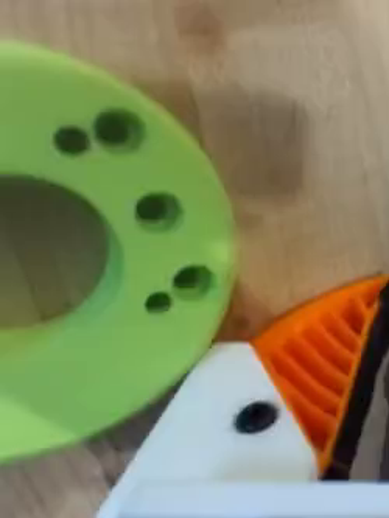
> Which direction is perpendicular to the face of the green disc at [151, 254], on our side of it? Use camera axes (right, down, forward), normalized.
(0.23, 0.20, -0.95)
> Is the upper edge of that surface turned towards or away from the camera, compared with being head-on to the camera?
Towards
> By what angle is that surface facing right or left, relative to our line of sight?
Right by 10°
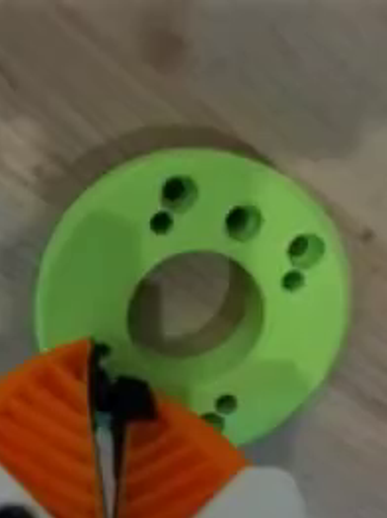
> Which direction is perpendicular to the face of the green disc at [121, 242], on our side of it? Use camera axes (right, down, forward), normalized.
(0.17, 0.28, -0.95)
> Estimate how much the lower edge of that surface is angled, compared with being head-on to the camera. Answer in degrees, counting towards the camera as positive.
-15
